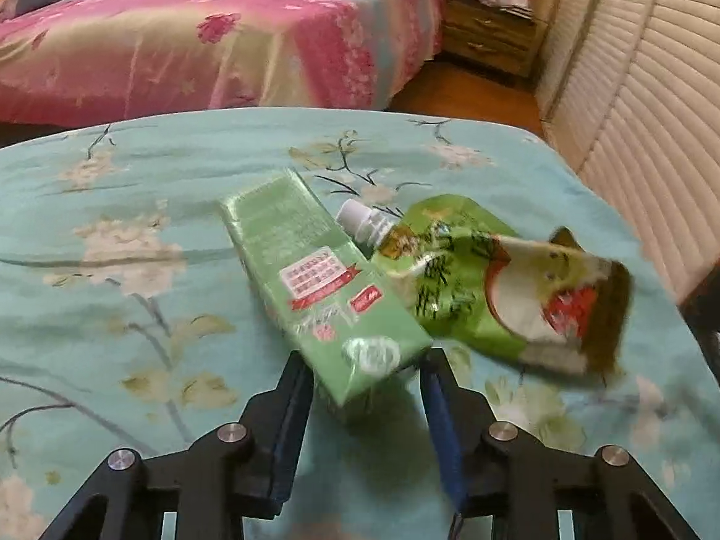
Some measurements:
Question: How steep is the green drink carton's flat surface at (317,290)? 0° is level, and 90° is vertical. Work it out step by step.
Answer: Normal (right, down, forward): (-0.01, -0.56, -0.83)
Up: (0.14, -0.65, -0.75)
Result: 11 degrees

